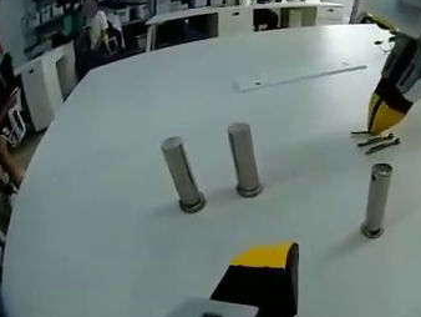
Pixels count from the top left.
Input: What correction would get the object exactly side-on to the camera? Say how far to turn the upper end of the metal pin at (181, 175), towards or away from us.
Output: Turn it away from us by 35 degrees
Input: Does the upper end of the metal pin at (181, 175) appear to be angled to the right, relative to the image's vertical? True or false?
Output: False
